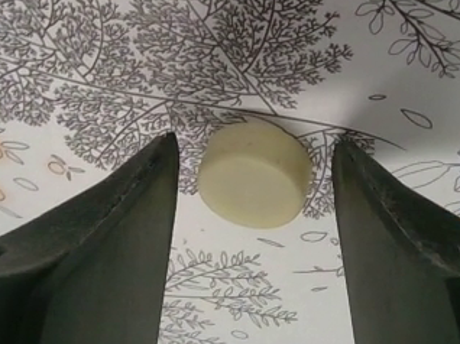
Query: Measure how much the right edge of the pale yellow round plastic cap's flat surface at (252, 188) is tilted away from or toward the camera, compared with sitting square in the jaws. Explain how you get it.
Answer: Normal (right, down, forward): [-0.26, 0.62, -0.74]
Line between the fingertips: [1.00, 0.01, -0.06]
Result: toward by 12 degrees
